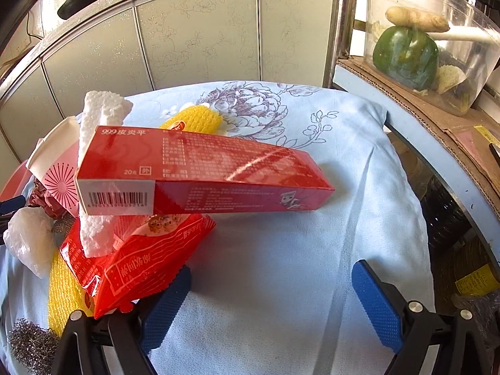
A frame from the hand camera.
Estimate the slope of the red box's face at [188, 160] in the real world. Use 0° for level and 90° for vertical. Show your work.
Normal (right, down, forward): x=0.38, y=-0.69, z=-0.62
Up: x=-0.10, y=-0.64, z=-0.76
Result: 29°
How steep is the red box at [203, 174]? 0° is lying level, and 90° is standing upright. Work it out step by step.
Ends: right [334, 185]; left [76, 171]
Axis, left to right (right, down, forward): x=0.88, y=0.05, z=0.48
Up: x=-0.10, y=-0.64, z=-0.76
Result: 29°
